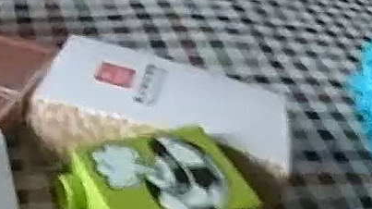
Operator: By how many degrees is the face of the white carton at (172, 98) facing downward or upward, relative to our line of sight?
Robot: up by 54°
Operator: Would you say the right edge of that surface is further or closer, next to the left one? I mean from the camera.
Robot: further
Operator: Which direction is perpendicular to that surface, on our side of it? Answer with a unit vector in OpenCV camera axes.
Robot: (0.22, -0.79, -0.57)
